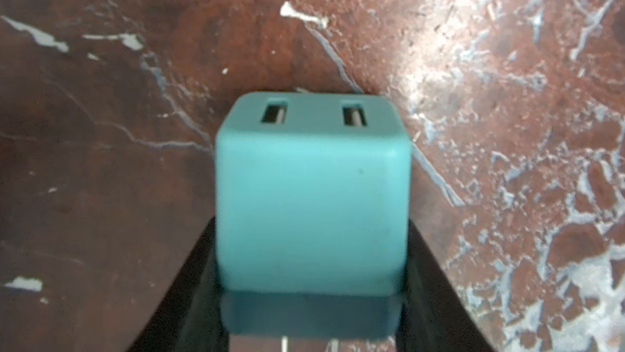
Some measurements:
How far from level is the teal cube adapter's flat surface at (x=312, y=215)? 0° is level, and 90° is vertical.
5 degrees.
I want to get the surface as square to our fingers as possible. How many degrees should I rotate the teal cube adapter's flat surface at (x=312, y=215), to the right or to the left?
Turn it 2 degrees right.
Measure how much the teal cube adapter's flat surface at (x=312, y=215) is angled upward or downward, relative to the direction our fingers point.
18 degrees up.
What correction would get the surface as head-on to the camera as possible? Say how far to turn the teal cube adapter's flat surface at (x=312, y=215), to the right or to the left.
Turn it 2 degrees right.
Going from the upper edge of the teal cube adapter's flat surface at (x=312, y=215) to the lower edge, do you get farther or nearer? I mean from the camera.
Farther.
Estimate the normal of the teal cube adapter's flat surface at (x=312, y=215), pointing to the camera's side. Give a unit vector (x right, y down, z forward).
(-0.03, 0.49, -0.87)
